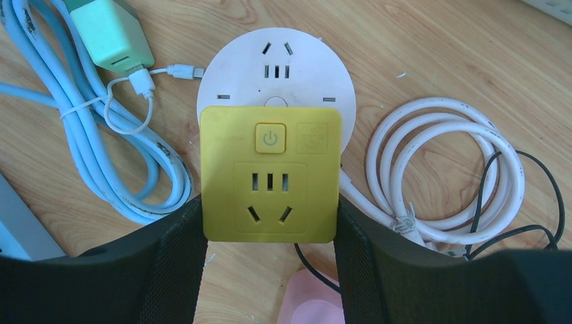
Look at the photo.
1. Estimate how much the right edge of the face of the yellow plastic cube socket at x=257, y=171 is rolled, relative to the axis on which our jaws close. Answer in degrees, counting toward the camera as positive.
1
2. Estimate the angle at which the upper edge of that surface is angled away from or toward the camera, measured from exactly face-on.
Toward the camera by 8 degrees.
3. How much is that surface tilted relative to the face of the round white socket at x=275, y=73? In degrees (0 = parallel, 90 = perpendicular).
3 degrees.
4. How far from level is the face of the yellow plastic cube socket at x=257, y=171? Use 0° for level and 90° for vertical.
3 degrees.
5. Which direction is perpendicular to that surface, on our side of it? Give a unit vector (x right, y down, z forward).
x=0.00, y=0.10, z=-0.99
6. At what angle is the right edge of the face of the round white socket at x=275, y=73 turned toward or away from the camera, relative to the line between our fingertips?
0 degrees.
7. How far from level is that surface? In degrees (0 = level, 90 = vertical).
1 degree.
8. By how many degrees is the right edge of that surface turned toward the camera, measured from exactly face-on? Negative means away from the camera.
2
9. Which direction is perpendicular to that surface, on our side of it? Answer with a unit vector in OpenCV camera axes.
x=0.01, y=0.06, z=-1.00
